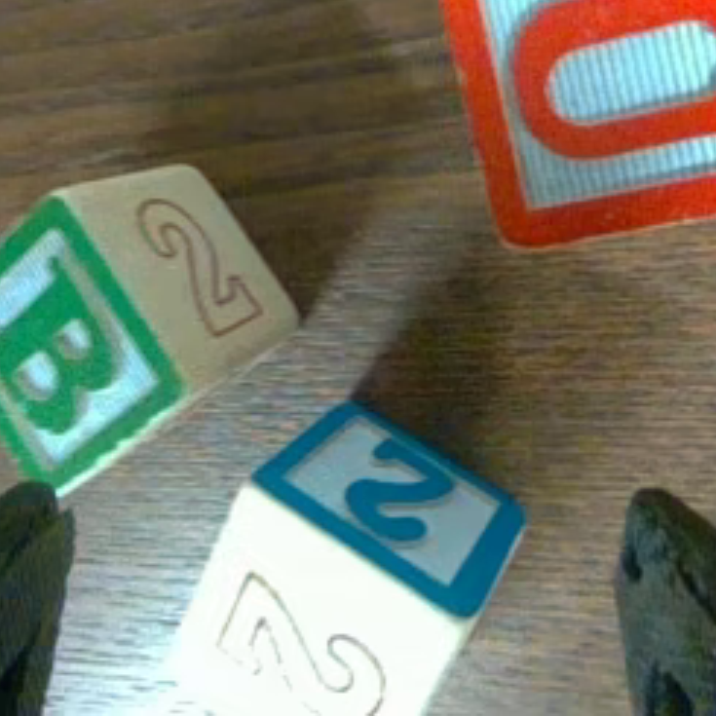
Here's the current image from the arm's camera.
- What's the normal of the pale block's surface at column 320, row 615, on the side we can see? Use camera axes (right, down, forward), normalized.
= (-0.37, 0.29, -0.88)
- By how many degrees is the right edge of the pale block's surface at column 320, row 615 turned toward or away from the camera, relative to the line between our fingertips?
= 22 deg toward the camera
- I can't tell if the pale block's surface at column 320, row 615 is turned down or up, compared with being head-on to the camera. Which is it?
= down
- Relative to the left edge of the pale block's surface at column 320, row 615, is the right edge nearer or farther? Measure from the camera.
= nearer
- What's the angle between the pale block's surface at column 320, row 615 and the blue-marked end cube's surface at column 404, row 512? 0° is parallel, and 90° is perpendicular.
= 89 deg
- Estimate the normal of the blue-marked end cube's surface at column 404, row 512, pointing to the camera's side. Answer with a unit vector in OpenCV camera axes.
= (0.38, -0.81, -0.45)
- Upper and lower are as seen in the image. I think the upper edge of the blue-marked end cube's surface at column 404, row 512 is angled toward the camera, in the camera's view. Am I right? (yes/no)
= no
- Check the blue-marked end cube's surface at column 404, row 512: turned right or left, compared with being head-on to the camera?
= right
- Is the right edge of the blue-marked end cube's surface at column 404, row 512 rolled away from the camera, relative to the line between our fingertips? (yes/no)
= yes
